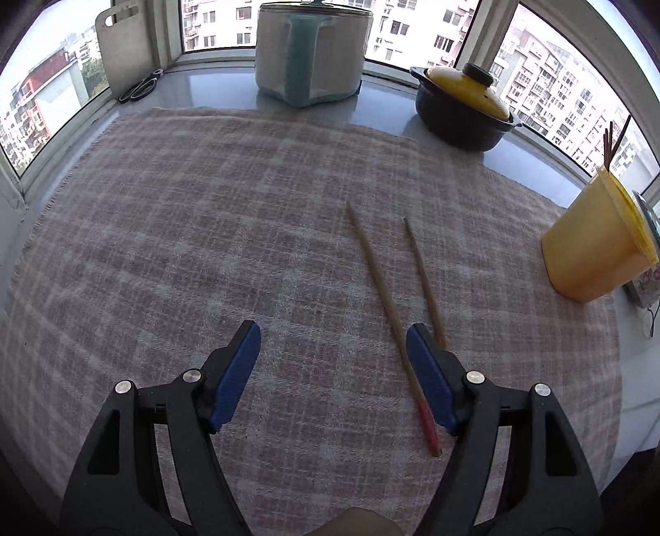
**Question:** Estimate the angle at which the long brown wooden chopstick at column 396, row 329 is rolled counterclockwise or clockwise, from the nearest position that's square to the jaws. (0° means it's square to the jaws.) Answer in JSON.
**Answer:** {"direction": "CCW", "degrees": 20}

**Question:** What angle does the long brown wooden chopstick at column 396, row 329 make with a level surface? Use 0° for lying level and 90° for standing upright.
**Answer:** 0 degrees

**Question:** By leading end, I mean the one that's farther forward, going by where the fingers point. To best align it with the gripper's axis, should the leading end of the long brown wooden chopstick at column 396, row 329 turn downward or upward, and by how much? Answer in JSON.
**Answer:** {"turn": "down", "degrees": 48}

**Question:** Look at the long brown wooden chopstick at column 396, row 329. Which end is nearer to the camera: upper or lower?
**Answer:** lower

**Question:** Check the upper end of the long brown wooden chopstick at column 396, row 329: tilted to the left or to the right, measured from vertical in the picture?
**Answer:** left

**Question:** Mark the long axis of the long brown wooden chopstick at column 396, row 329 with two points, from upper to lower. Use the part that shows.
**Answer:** column 348, row 202 and column 436, row 457

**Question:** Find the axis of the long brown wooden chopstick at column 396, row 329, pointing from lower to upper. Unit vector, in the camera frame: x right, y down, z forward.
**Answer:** [-0.26, -0.87, 0.41]

